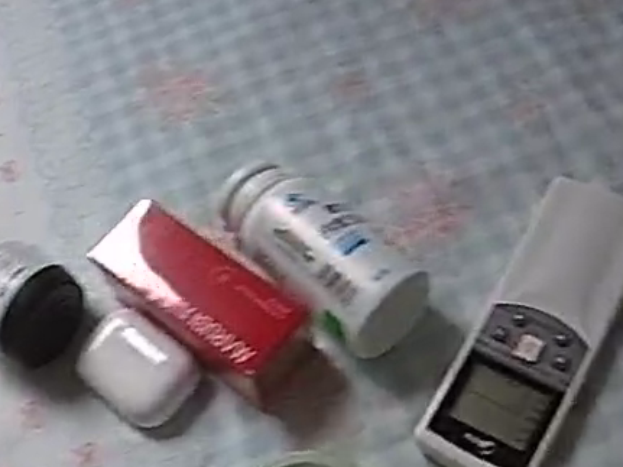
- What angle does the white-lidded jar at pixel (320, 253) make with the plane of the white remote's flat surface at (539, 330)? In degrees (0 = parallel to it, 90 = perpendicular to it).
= 1 deg.
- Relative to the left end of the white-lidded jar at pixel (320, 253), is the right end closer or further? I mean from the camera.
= Closer.
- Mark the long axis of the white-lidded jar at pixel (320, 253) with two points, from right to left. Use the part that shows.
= (409, 331) and (230, 176)
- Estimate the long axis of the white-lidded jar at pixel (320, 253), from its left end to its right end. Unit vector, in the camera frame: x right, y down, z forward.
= (0.66, 0.56, -0.50)
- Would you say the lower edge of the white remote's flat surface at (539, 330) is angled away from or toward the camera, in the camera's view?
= Toward the camera.
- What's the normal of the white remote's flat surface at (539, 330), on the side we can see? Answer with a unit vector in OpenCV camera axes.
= (-0.12, -0.56, -0.82)
